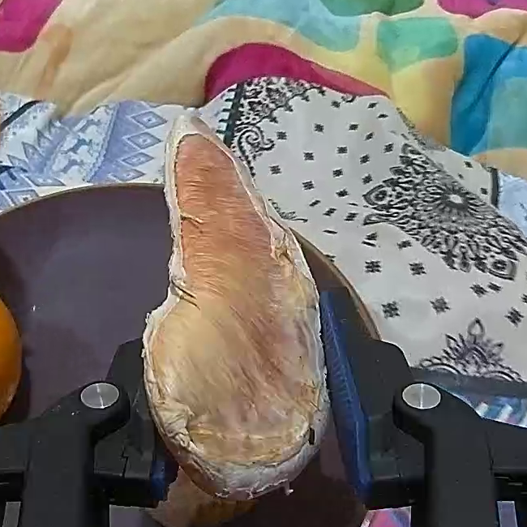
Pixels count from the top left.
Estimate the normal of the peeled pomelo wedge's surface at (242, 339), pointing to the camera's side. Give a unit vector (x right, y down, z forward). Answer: [0.49, -0.56, -0.67]
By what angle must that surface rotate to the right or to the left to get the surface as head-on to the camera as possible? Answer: Turn it to the left by 31°
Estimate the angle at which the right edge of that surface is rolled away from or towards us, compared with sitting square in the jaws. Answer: Away from us by 28°
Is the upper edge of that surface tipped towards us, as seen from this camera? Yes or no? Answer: No
